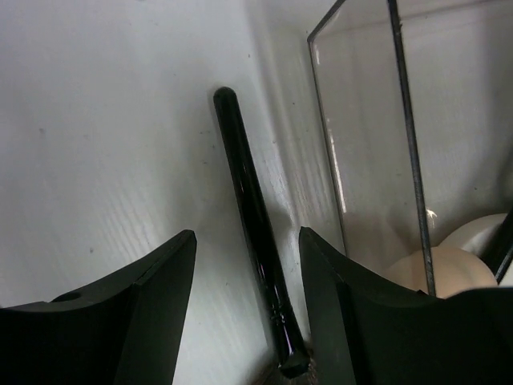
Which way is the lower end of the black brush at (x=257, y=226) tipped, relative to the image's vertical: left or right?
Right

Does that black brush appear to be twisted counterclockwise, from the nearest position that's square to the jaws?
Yes

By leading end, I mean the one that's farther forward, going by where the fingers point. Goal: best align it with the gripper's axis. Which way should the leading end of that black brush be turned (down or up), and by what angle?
Turn it 50 deg down

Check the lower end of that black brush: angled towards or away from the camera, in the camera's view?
Away

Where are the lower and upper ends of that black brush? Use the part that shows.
(x=298, y=377) and (x=220, y=87)

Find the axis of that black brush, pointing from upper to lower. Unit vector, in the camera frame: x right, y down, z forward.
x=0.25, y=0.96, z=0.16

